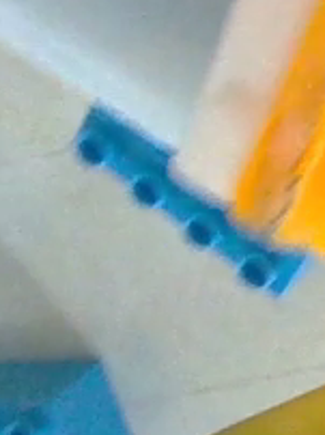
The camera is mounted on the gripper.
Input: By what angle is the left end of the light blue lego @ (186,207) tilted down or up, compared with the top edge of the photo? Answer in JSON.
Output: {"direction": "up", "degrees": 39}
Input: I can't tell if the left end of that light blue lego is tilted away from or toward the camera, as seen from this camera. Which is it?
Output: away
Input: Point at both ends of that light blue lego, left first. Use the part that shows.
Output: (79,121) and (286,288)
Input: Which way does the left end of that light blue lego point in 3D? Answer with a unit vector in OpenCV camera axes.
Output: x=-0.72, y=-0.65, z=0.25
